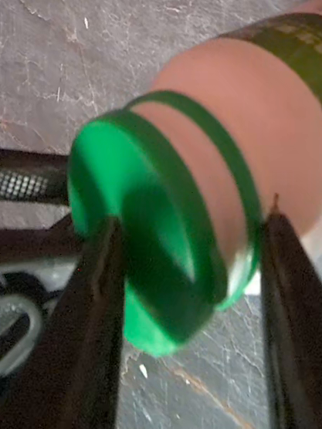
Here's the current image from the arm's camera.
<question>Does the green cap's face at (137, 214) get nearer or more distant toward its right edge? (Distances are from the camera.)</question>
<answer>Nearer</answer>
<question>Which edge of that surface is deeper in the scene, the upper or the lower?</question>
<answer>Lower</answer>
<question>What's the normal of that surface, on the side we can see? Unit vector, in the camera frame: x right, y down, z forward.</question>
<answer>(-0.71, 0.31, -0.63)</answer>
